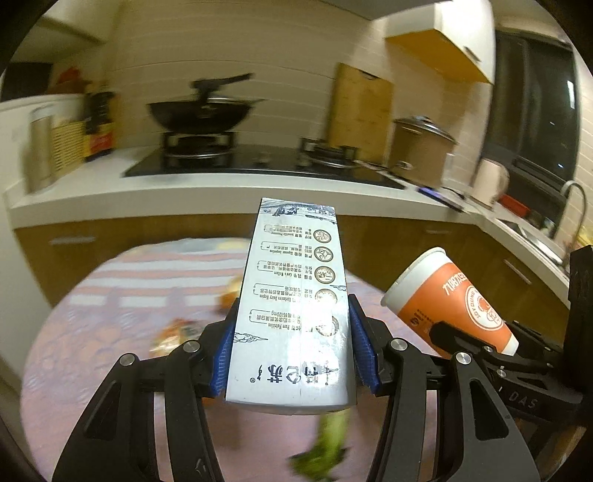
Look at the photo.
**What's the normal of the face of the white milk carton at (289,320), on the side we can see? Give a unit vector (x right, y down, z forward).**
x=0.15, y=-0.68, z=-0.71

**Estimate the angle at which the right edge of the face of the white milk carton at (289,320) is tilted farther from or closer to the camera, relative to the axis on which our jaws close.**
8° farther from the camera

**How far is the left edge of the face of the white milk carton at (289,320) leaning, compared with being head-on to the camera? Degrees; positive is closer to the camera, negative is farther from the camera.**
8

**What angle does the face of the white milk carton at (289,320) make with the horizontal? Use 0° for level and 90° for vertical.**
13°

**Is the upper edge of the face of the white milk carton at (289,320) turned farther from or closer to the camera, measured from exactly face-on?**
Farther from the camera

